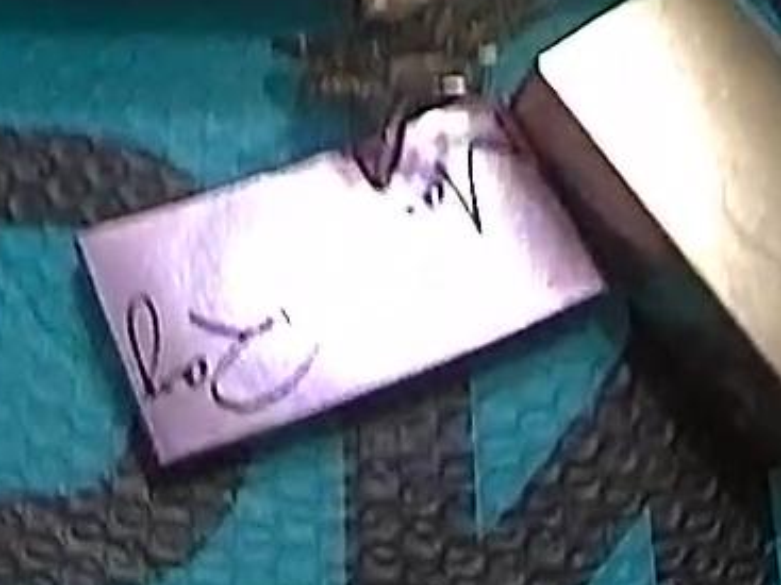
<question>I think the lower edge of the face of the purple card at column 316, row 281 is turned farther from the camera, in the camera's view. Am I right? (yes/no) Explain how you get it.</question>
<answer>Normal (right, down, forward): [0.12, -0.25, -0.96]
Result: No</answer>
